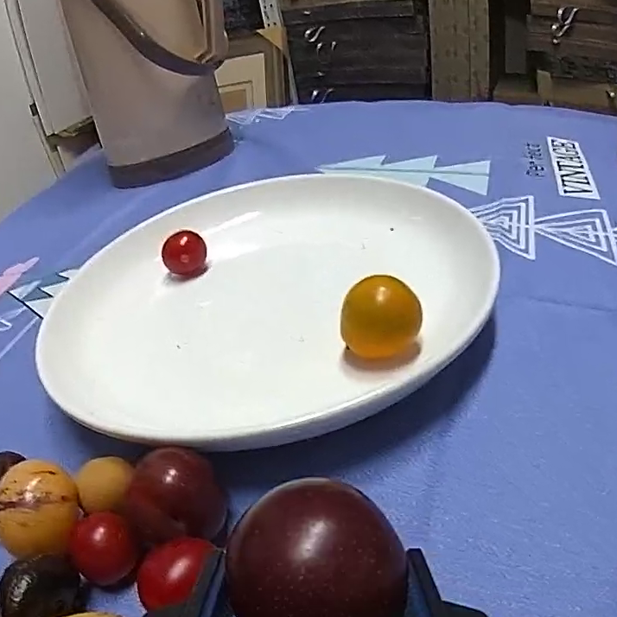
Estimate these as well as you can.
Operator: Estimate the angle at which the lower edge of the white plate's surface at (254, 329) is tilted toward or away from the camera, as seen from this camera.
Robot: 54° toward the camera
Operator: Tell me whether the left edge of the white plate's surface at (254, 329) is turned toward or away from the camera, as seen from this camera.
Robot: away from the camera
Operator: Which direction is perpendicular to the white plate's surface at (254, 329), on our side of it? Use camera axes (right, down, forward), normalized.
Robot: [-0.16, -0.81, -0.56]
